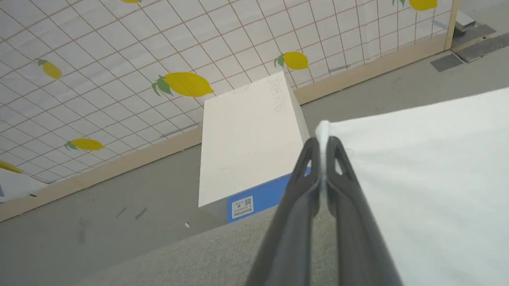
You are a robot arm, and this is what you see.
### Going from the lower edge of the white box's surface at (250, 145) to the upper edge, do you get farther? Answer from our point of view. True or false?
True.

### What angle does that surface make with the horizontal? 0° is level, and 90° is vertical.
1°.

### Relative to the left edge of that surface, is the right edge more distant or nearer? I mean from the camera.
Nearer.

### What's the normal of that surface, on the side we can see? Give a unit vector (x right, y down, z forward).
x=-0.45, y=-0.51, z=-0.73

